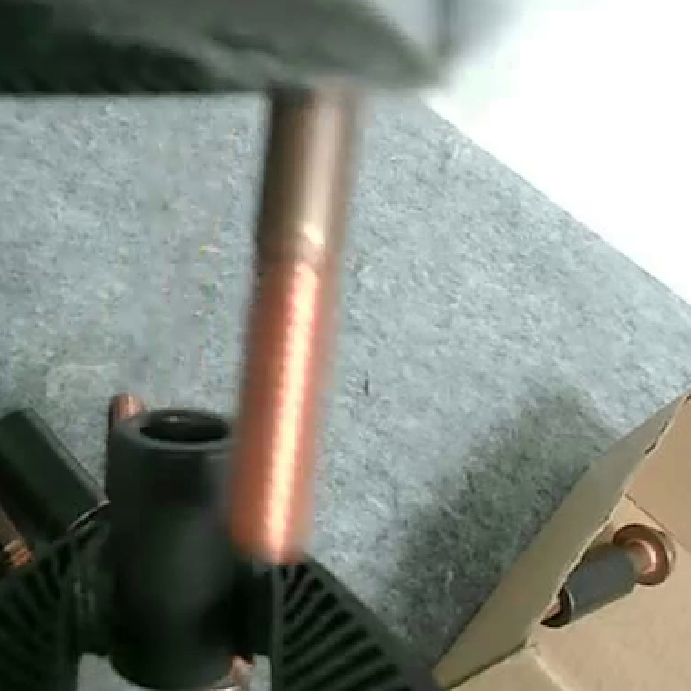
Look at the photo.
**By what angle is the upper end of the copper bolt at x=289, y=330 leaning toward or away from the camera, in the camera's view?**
3 deg away.

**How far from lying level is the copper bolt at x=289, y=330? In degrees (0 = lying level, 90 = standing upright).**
41 deg.

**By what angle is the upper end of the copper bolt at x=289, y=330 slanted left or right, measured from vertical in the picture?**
7 deg right.

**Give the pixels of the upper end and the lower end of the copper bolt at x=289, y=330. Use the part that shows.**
x=321, y=88 and x=260, y=561

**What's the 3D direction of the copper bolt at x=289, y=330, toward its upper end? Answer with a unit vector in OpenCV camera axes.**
(0.12, -0.99, 0.04)

